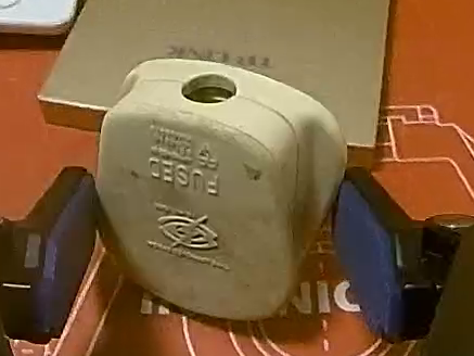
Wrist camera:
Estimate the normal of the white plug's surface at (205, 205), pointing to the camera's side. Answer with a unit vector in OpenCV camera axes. [-0.35, 0.51, -0.79]
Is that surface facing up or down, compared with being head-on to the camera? Down.
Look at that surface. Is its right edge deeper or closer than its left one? Closer.
